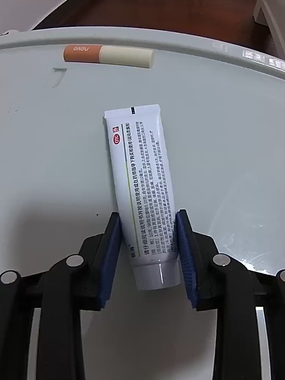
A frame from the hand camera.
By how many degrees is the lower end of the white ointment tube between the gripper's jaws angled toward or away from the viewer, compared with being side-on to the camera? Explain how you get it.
Ends: lower (158,289); upper (132,106)
Axis, upper to lower (right, down, forward): [0.13, 0.96, -0.26]
Result: 16° toward the viewer

